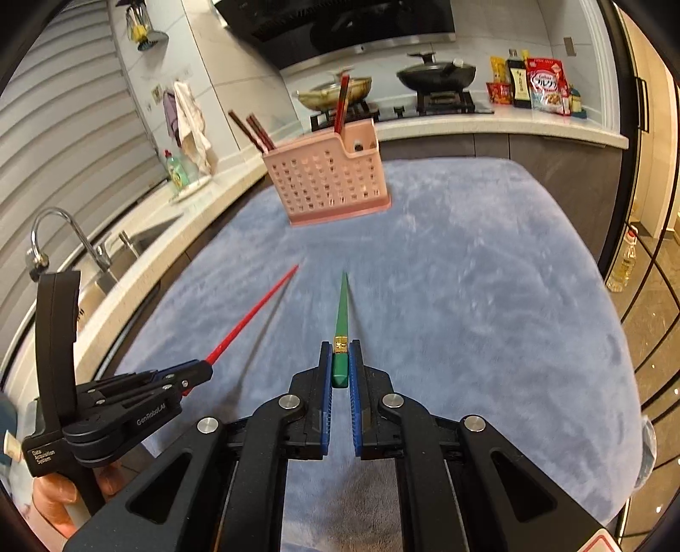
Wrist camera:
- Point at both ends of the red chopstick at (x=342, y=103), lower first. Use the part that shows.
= (x=338, y=133) and (x=346, y=73)
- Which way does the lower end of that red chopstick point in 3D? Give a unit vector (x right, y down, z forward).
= x=-0.12, y=0.61, z=0.78
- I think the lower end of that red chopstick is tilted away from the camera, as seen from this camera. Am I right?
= Yes
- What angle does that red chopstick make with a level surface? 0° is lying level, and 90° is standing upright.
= 65°
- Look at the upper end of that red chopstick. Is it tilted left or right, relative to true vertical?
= Right
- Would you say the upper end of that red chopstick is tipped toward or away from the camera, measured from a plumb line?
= Toward the camera
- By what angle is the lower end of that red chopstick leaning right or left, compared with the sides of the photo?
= 8° left
